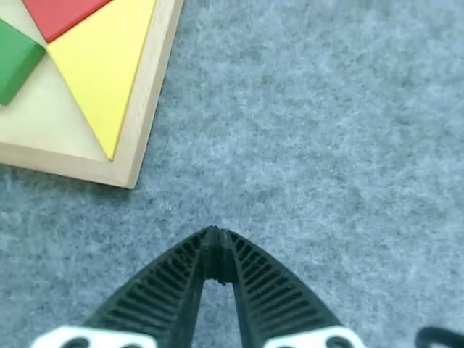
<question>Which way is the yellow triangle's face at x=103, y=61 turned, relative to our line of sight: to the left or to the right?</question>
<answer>to the left</answer>
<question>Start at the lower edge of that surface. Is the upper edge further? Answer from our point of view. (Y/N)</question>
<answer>Y</answer>
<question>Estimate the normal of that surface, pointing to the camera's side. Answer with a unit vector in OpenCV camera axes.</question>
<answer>(-0.15, -0.17, -0.97)</answer>
